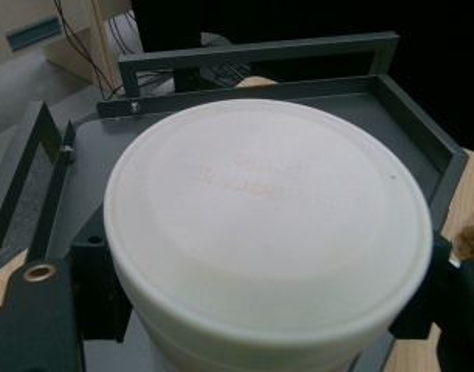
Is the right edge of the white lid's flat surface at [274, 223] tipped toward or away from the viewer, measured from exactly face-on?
away
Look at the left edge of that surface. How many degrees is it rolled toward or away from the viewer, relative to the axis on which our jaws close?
toward by 1°
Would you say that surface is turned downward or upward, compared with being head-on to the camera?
up
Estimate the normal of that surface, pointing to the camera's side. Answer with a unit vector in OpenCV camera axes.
x=0.08, y=-0.64, z=-0.76
